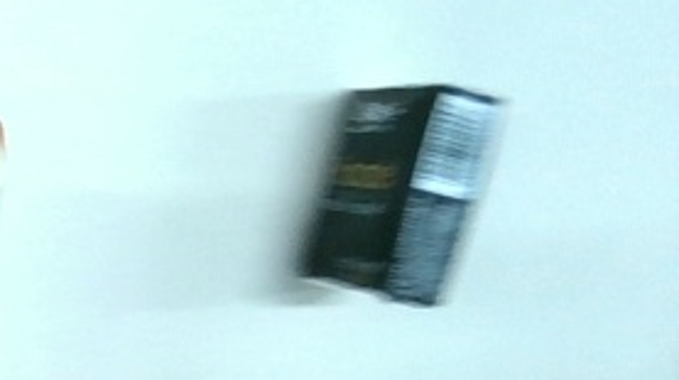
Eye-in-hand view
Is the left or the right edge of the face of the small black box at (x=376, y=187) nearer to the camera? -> Right
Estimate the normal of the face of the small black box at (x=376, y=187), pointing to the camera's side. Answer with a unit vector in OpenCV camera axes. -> [-0.78, -0.19, -0.59]
